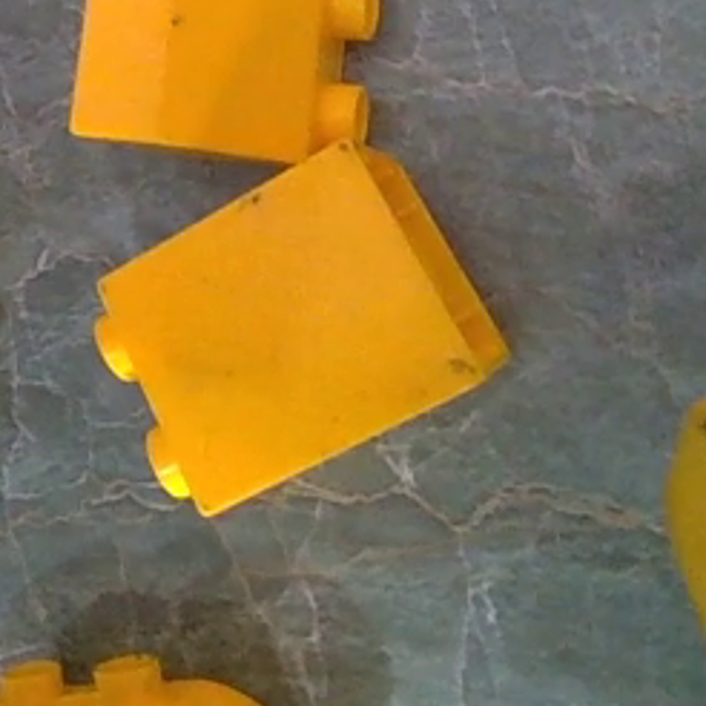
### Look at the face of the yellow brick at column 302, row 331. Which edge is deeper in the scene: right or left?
Left.

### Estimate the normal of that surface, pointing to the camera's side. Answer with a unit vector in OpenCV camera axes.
x=-0.22, y=0.08, z=-0.97

